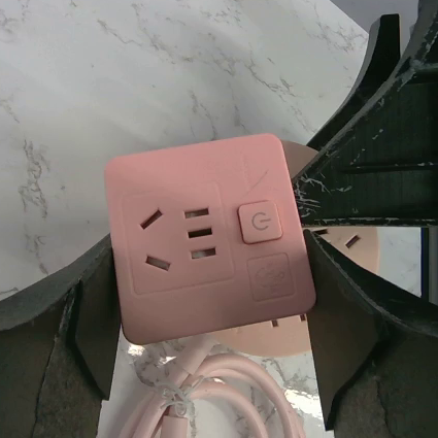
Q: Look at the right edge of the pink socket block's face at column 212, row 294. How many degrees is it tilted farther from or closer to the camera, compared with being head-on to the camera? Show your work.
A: Normal (right, down, forward): [0.03, -0.15, -0.99]
Result: 1° farther from the camera
